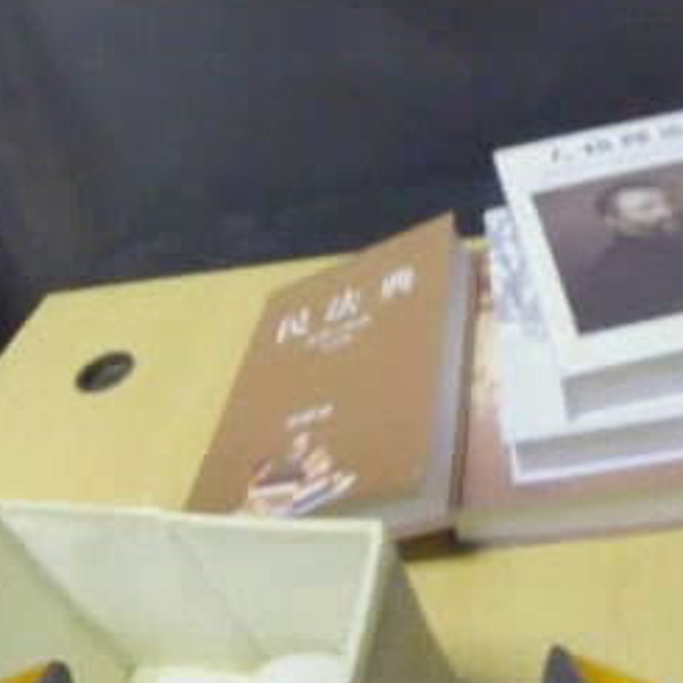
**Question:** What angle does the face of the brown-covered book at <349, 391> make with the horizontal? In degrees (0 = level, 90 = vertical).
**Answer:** 15°

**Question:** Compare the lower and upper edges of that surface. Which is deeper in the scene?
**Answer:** the upper edge

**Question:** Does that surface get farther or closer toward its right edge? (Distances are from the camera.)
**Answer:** closer

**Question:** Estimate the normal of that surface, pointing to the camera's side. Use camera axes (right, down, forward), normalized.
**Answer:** (-0.54, -0.70, -0.47)

